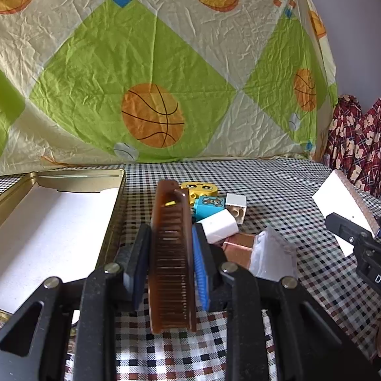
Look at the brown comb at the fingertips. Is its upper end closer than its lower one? no
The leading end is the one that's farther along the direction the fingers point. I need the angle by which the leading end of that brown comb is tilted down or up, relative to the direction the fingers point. 37 degrees up
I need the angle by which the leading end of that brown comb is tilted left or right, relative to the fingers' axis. 0 degrees
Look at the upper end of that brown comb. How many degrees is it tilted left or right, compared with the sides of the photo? 0 degrees
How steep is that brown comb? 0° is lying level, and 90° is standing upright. 29 degrees
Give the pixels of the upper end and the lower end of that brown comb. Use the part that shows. (x=171, y=179) and (x=171, y=333)
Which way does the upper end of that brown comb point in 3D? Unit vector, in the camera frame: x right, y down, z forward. (-0.06, -0.82, 0.57)
